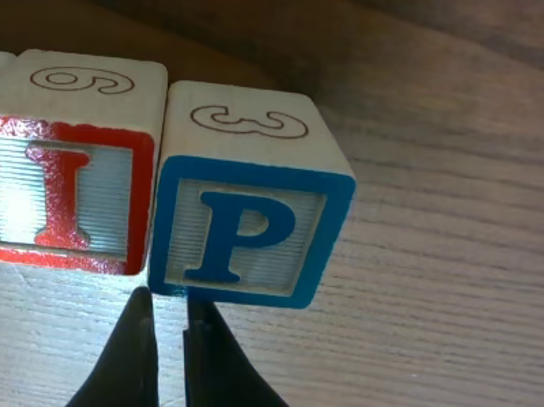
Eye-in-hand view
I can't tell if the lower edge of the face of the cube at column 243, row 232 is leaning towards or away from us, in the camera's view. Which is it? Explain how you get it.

Normal (right, down, forward): x=0.19, y=0.56, z=-0.81
Result: away

